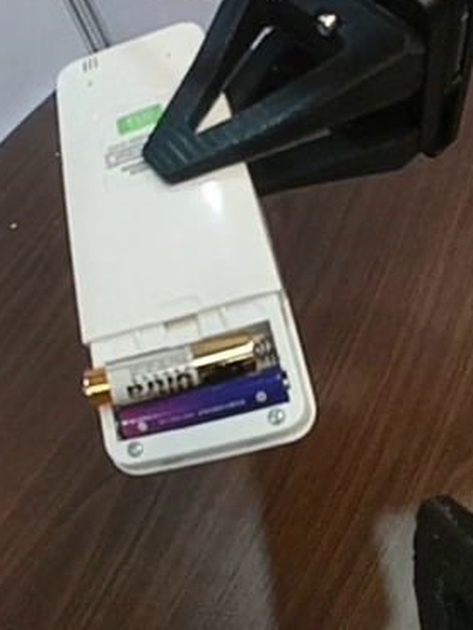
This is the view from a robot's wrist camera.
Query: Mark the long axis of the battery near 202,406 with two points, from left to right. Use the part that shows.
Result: 117,426 and 287,384
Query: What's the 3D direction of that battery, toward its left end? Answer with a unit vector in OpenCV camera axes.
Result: x=-0.95, y=0.28, z=0.11
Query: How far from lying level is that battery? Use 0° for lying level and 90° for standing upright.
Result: 0°
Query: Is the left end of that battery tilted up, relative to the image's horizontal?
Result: no
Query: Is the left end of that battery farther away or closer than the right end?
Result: farther away
